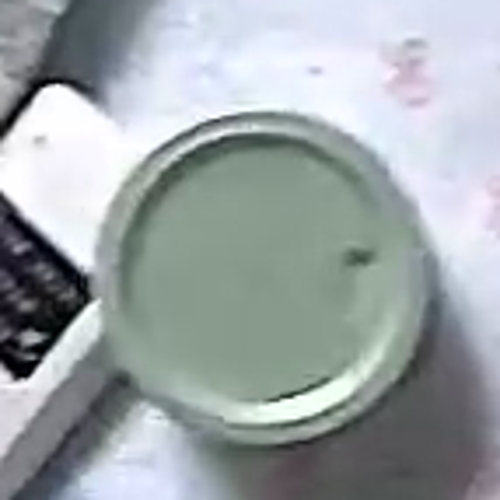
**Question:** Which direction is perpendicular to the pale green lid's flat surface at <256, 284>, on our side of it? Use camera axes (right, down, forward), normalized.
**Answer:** x=-0.08, y=-0.03, z=-1.00

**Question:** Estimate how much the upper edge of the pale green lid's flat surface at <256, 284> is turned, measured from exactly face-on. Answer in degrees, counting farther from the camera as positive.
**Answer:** 1

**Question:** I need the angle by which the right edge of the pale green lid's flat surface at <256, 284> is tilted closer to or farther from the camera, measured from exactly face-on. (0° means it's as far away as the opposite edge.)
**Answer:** 5° closer to the camera

